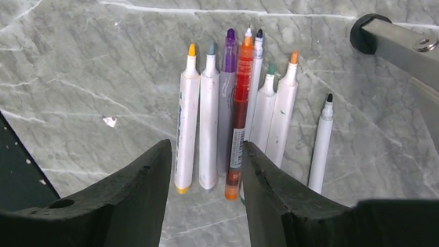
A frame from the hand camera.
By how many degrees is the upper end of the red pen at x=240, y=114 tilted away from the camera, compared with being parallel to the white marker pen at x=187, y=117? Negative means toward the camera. 2
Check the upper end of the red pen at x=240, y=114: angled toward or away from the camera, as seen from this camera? toward
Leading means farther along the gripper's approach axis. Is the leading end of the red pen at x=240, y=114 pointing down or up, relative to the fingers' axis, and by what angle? 62 deg up
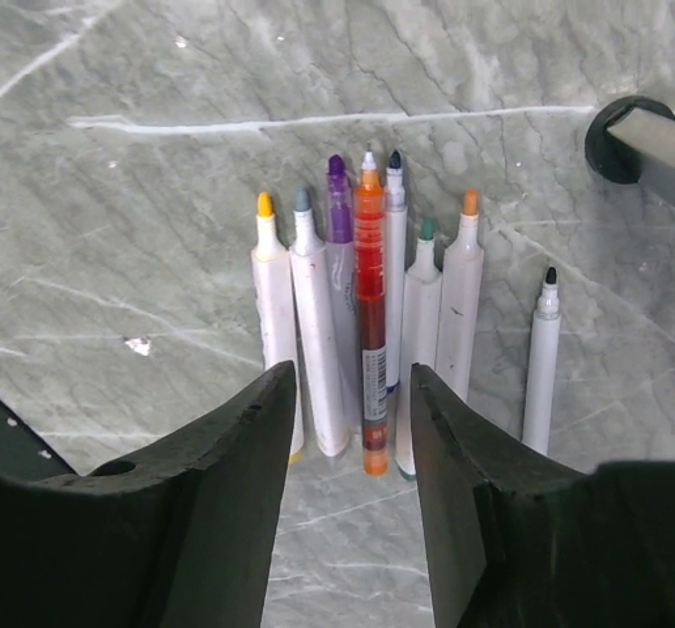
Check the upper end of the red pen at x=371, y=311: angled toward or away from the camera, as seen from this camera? toward
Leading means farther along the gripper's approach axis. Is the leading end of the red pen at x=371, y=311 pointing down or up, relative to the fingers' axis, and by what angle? 67 deg up
